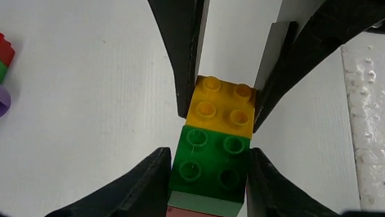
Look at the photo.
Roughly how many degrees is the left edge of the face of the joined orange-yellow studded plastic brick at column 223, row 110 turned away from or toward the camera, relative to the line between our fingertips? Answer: Toward the camera by 8°
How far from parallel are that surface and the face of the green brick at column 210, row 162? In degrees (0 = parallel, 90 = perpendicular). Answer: 8°
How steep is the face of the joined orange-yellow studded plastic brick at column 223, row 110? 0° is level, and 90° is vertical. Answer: 19°
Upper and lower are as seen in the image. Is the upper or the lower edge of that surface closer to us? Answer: The lower edge
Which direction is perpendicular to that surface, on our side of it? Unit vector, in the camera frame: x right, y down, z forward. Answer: [0.08, -0.60, -0.80]
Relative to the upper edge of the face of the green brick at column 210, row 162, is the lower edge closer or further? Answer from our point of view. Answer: Closer
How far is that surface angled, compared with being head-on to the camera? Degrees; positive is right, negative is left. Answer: 8
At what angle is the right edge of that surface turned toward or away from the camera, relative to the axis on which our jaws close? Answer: Away from the camera by 8°
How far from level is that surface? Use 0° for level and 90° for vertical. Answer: 12°
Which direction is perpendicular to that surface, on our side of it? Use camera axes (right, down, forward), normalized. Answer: [0.08, -0.49, -0.87]
